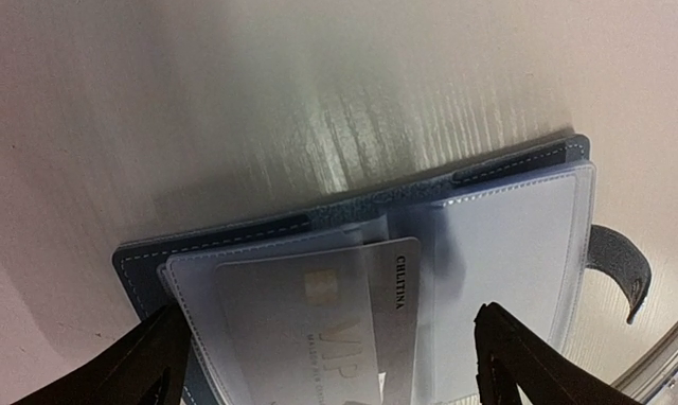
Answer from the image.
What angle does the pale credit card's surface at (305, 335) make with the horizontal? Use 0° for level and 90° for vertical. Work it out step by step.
Normal (right, down, forward): (0.18, 0.34, -0.92)
Up: (0.21, 0.36, -0.91)
Result: 2°
